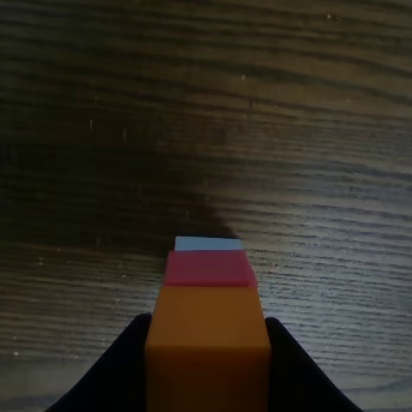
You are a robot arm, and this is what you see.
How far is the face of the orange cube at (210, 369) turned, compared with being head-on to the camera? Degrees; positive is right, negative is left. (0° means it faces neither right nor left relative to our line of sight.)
-1
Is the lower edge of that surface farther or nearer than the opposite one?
Farther
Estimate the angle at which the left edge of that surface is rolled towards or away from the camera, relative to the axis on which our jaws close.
Towards by 2 degrees
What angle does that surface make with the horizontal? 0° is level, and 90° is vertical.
6 degrees
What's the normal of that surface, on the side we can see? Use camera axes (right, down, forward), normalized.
[-0.02, 0.12, -0.99]
